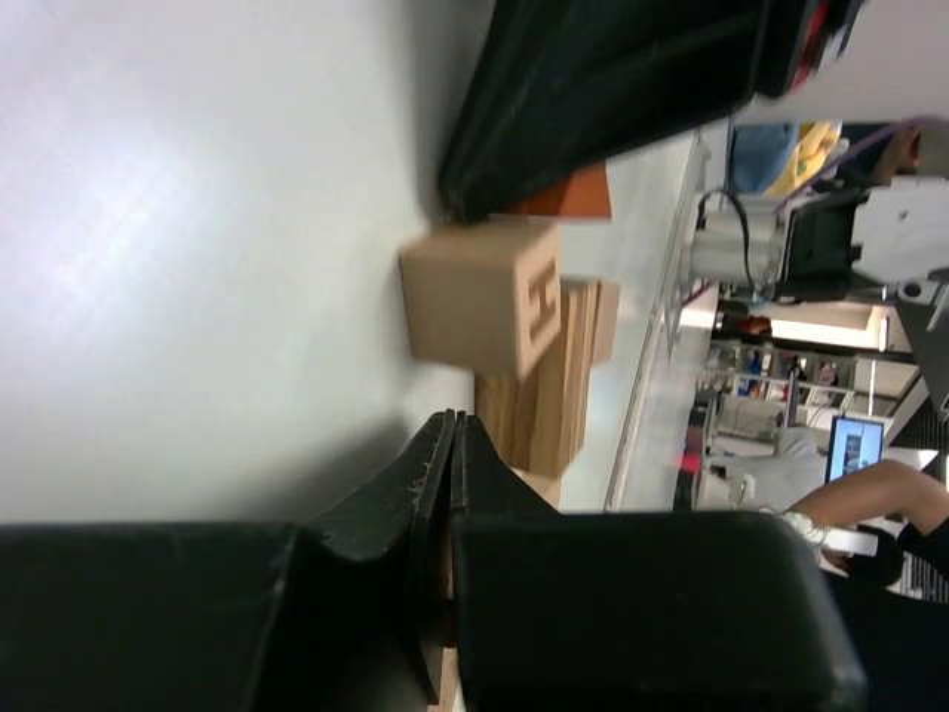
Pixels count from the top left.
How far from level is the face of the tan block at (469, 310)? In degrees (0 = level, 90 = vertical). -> 87°
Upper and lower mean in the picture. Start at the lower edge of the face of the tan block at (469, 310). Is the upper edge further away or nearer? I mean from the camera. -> nearer
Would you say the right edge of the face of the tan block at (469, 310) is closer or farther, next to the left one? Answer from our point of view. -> closer
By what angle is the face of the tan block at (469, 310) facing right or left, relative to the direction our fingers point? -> 24° left
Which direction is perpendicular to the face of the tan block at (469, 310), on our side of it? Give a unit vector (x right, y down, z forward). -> x=-0.39, y=0.50, z=-0.77
